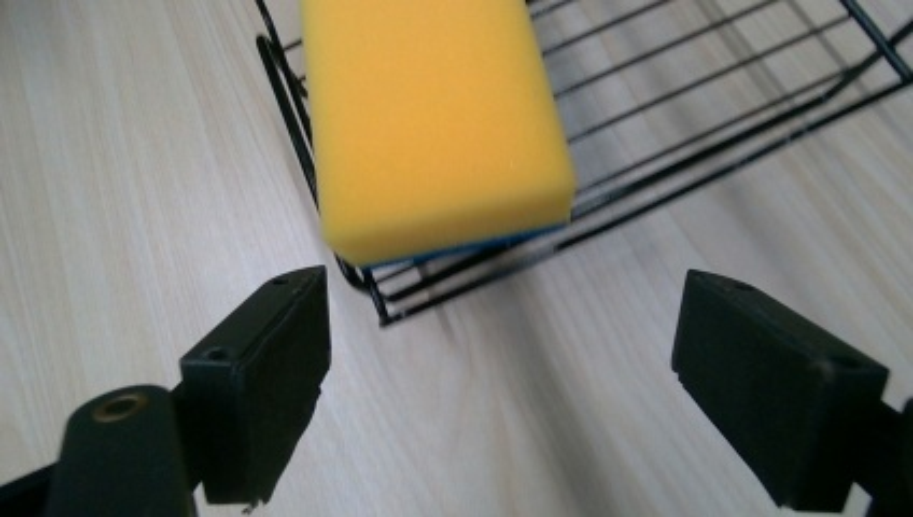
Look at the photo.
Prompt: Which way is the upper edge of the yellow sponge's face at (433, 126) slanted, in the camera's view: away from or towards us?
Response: away

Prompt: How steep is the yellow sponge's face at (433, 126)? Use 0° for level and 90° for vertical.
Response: 1 deg

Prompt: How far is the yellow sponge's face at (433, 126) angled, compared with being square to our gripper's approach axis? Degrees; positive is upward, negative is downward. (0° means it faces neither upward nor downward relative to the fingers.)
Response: 32

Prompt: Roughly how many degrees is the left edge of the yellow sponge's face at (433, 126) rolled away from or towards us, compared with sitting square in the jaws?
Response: away by 7 deg

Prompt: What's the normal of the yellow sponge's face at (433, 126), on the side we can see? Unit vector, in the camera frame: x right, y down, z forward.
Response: x=-0.11, y=-0.24, z=-0.96

